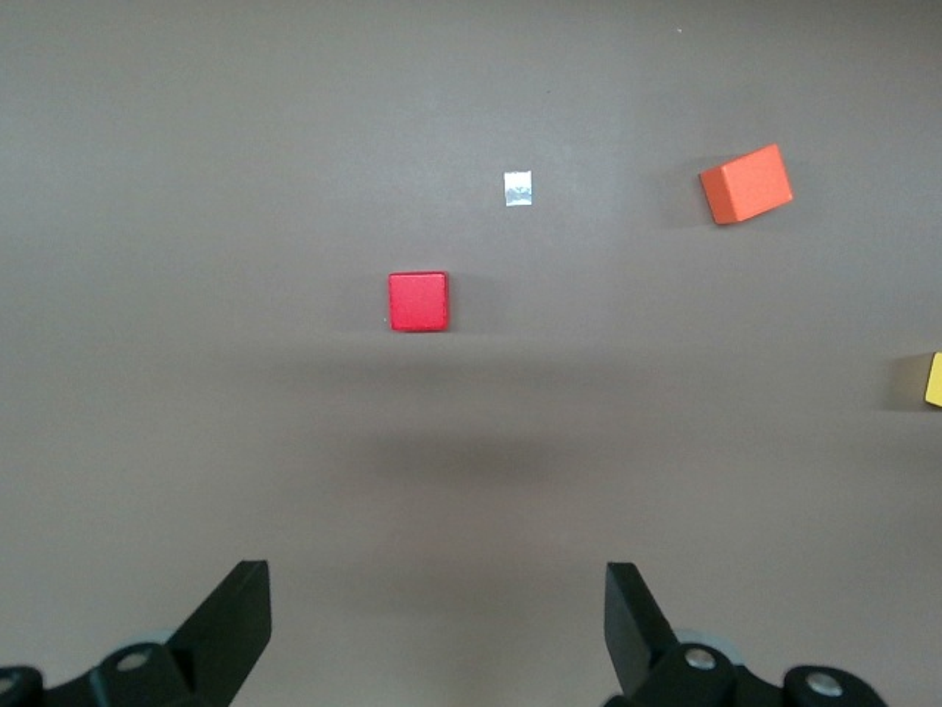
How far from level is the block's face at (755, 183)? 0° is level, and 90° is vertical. 1 degree
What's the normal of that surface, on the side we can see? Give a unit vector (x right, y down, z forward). x=-0.02, y=0.18, z=-0.98
